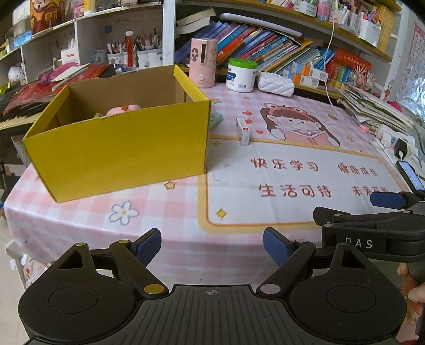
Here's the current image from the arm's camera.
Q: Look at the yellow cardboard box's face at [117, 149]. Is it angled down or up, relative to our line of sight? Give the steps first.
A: Normal (right, down, forward): x=0.34, y=0.67, z=-0.66
Result: down
